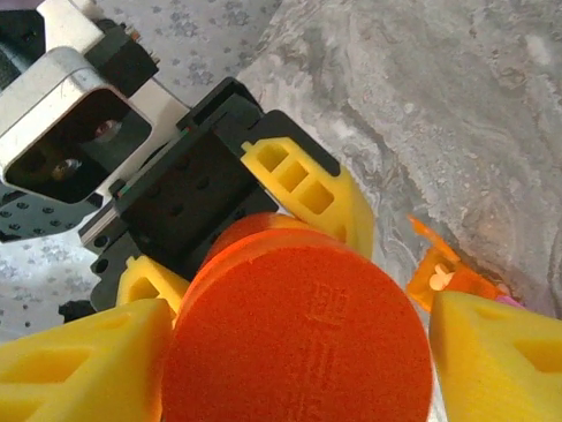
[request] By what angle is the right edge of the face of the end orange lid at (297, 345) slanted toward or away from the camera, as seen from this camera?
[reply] 8 degrees away
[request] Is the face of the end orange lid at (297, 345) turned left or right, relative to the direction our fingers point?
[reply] right
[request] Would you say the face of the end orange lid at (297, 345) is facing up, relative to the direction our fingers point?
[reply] yep
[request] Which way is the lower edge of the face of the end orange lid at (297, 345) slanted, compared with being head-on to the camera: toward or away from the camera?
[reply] away
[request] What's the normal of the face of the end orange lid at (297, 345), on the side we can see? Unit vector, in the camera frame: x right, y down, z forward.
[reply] (0.10, 0.07, -0.99)
